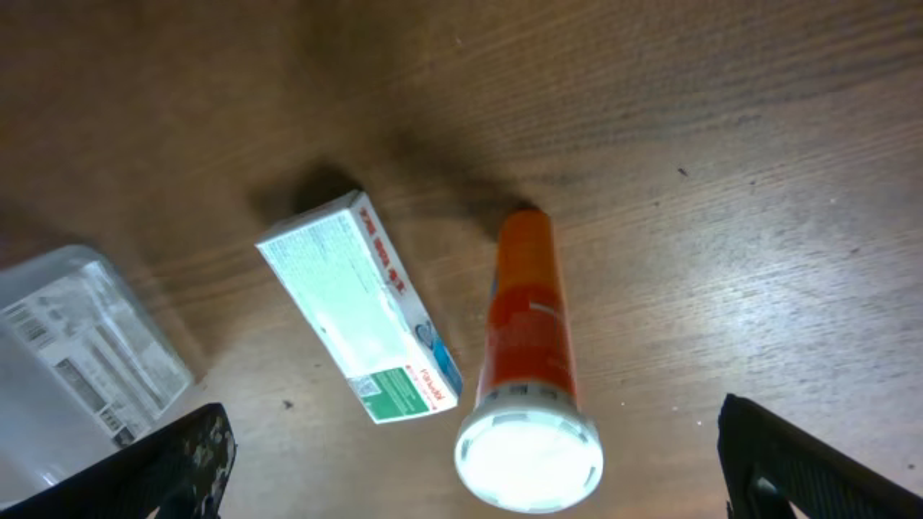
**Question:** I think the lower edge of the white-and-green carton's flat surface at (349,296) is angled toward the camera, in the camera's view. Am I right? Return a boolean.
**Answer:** false

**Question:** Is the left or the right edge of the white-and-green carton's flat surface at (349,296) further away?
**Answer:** left

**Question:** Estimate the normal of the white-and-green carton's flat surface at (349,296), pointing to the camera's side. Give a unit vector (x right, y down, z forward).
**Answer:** (-0.10, 0.42, -0.90)

